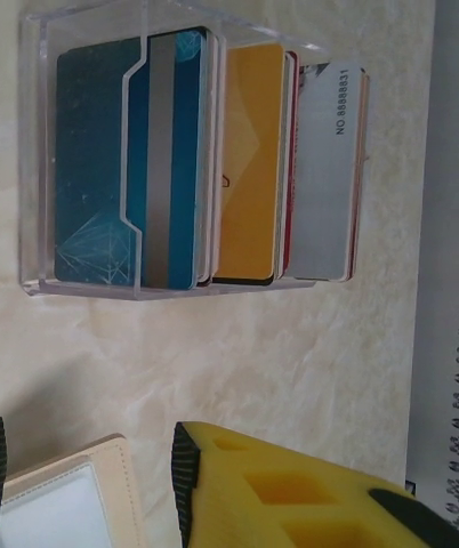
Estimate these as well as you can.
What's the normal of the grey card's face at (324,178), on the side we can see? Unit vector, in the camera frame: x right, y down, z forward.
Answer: x=0.00, y=0.09, z=-1.00
